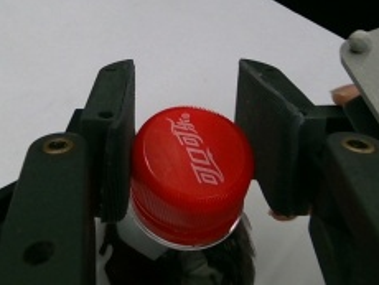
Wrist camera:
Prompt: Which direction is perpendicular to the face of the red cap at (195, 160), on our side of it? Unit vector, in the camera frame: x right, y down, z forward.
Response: [0.12, -0.64, -0.76]

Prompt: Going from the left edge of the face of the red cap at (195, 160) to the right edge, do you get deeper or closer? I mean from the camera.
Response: Deeper

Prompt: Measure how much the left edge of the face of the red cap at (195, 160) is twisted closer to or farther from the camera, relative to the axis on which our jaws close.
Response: Closer by 4°

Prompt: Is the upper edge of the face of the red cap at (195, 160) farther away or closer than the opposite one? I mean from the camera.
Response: Farther away

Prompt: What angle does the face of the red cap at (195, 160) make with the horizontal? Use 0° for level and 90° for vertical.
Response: 8°

